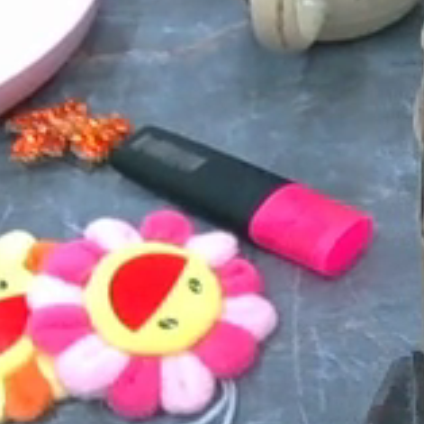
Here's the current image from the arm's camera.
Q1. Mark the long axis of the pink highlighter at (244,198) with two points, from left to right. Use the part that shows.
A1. (119,139) and (363,255)

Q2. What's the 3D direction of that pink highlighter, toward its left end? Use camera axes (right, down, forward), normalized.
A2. [-0.68, -0.34, 0.65]

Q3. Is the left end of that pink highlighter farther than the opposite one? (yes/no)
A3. Yes.

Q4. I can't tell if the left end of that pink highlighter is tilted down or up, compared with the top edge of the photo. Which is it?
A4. Up.

